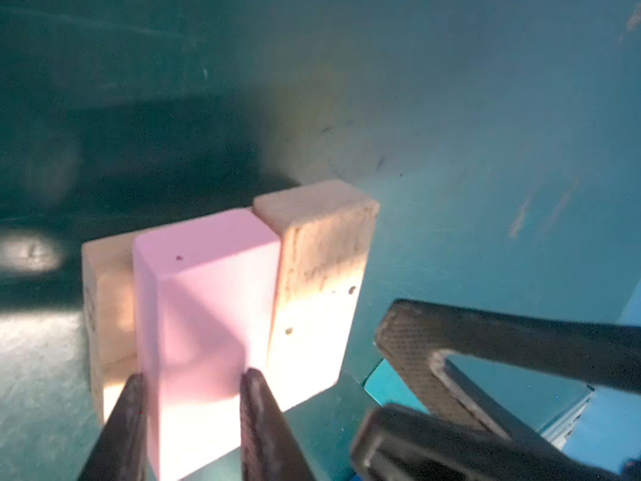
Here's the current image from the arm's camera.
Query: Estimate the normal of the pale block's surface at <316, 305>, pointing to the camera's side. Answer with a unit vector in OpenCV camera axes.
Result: (0.67, 0.45, -0.58)
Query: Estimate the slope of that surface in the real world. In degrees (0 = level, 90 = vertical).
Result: 3 degrees
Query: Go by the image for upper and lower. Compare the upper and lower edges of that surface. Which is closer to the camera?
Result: upper
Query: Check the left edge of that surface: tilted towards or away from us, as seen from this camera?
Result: towards
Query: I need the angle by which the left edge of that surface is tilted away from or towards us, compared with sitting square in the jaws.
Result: 27 degrees towards
